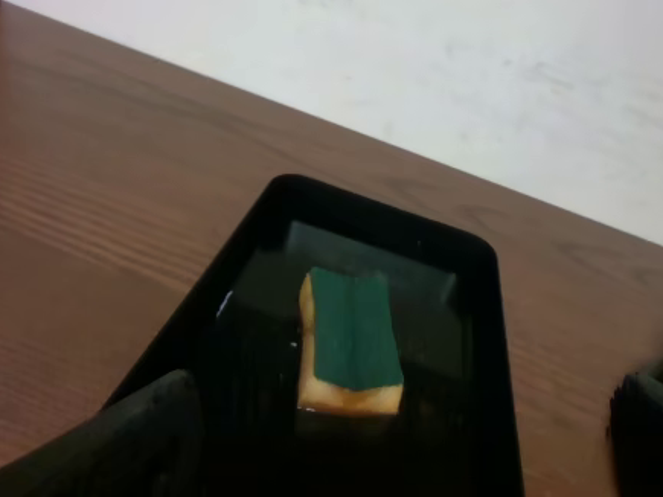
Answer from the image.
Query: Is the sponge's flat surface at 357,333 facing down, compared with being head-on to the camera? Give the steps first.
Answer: Normal (right, down, forward): [0.21, -0.74, -0.64]
Result: No
